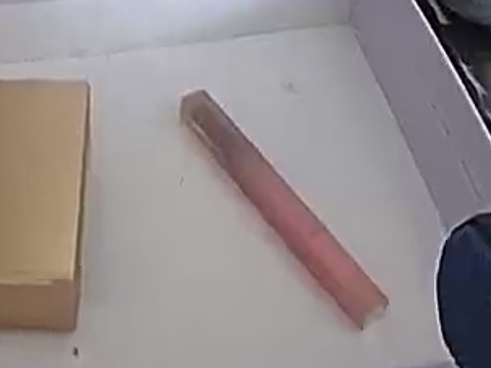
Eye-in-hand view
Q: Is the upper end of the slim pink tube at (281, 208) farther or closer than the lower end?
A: Farther
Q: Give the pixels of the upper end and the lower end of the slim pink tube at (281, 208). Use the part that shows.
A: (184, 95) and (376, 320)
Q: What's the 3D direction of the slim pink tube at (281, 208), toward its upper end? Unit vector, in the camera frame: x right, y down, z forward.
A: [-0.57, -0.67, 0.48]
